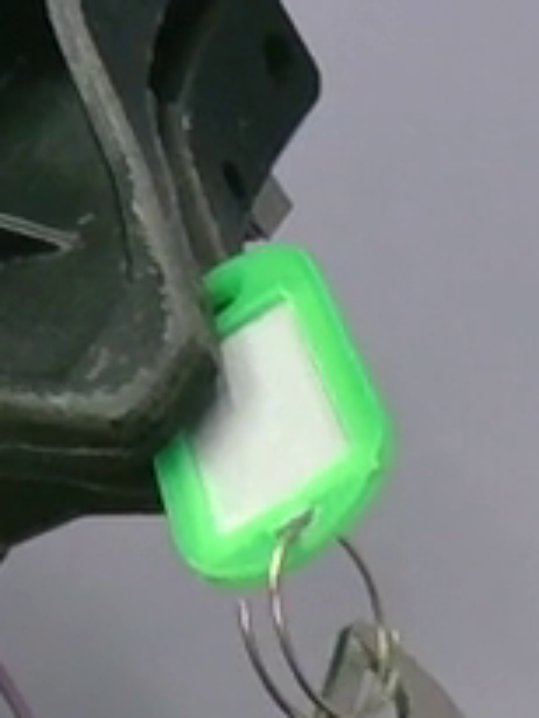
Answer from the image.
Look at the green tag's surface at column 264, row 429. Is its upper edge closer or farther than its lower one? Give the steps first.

Normal (right, down, forward): (-0.58, -0.65, -0.49)
Result: farther

